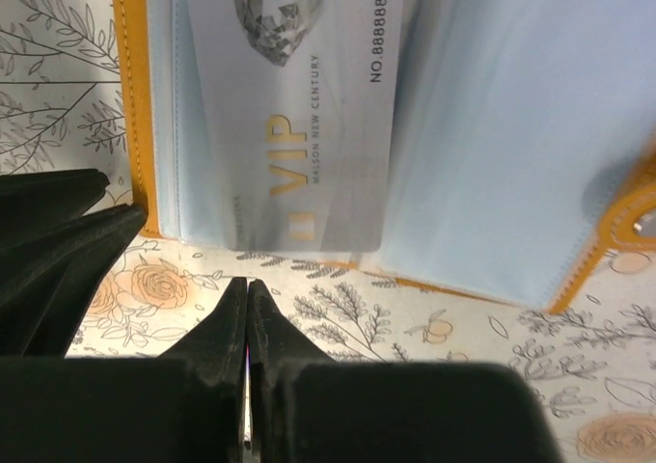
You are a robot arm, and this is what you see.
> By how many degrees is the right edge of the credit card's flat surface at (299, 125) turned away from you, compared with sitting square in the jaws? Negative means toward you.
-8
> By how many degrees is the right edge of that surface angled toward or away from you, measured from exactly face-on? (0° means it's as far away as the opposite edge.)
toward me by 3°
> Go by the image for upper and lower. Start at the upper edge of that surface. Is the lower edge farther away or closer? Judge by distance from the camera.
farther away
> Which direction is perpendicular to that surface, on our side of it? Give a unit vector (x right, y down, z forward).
x=0.01, y=0.56, z=-0.83
